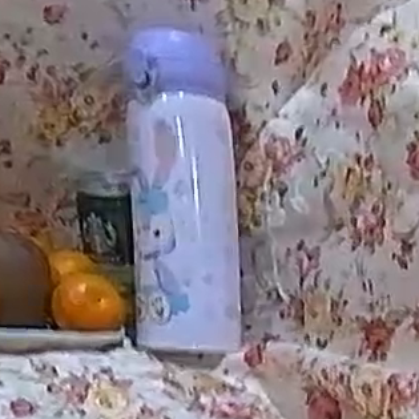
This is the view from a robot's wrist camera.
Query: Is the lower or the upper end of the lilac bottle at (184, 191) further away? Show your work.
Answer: Ends: upper (169, 26); lower (189, 359)
Axis, lower to upper (right, down, forward): x=0.00, y=-0.99, z=0.13
Result: The upper end
